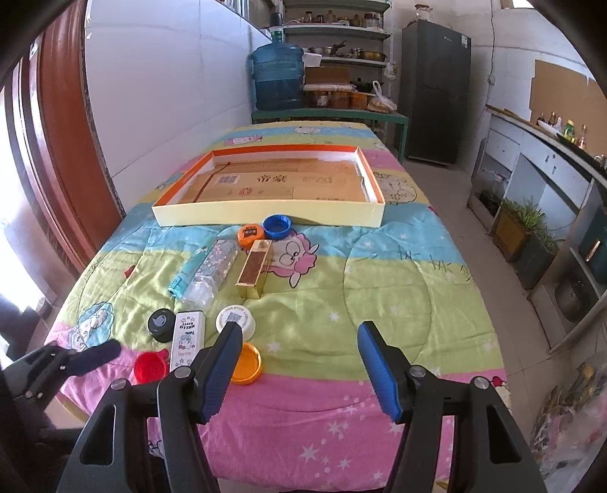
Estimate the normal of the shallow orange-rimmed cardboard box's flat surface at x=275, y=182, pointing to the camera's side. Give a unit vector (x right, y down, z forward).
[0.00, -0.73, -0.68]
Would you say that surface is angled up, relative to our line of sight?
yes
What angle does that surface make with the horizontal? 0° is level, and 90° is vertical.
2 deg
